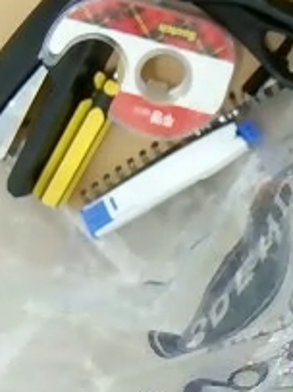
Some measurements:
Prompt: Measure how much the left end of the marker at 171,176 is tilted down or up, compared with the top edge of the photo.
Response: 31 degrees down

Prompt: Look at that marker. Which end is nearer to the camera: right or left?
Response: right

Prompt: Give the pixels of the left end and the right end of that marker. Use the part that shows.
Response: 87,227 and 255,125

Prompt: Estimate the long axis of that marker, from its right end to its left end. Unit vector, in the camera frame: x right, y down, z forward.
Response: (-0.82, 0.50, 0.28)

